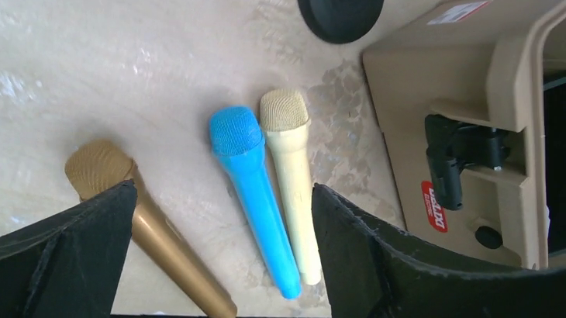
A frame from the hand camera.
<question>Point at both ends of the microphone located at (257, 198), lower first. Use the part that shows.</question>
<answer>(292, 299) and (226, 108)</answer>
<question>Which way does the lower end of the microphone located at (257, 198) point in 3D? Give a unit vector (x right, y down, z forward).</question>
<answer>x=0.23, y=0.82, z=0.53</answer>
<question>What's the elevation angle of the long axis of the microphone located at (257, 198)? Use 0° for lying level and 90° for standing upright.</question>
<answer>5°</answer>
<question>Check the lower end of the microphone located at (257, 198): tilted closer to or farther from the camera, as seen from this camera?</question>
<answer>farther from the camera</answer>
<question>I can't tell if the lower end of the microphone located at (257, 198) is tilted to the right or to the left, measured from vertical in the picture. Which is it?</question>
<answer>to the right</answer>
